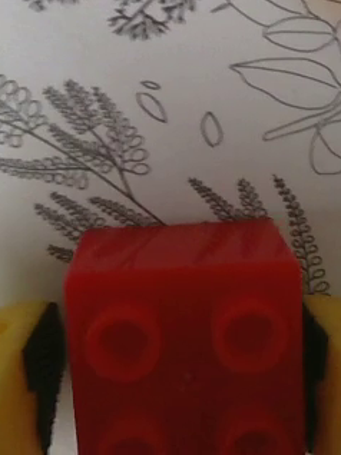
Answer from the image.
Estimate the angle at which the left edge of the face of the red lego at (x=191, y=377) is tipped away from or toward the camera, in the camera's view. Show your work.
Normal (right, down, forward): (0.04, 0.28, -0.96)
Result: toward by 5°

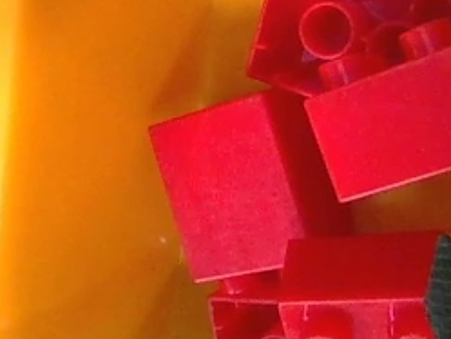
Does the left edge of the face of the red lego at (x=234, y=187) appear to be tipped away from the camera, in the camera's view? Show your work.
Normal (right, down, forward): (-0.40, 0.20, -0.90)
Result: yes

